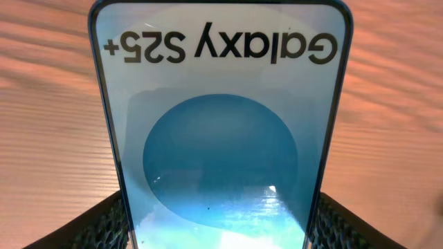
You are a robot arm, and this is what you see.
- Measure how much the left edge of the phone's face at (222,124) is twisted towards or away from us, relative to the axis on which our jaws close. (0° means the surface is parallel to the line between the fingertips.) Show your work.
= Normal (right, down, forward): (0.00, 0.37, -0.93)
Line between the fingertips: (1.00, 0.01, -0.01)
Result: 1 deg towards us
